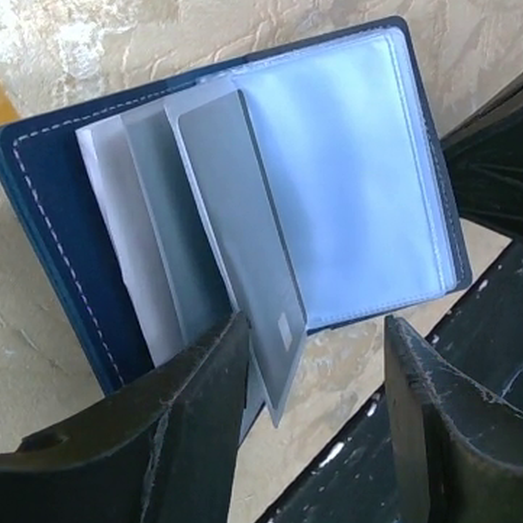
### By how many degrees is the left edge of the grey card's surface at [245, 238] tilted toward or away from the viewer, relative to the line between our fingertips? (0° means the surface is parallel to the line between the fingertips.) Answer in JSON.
{"direction": "toward", "degrees": 71}

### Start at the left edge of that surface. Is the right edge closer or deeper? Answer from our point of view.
deeper

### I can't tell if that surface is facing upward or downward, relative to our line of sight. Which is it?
up

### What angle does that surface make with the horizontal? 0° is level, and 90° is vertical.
39 degrees

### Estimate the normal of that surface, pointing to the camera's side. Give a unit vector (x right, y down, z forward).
(0.91, -0.18, -0.38)

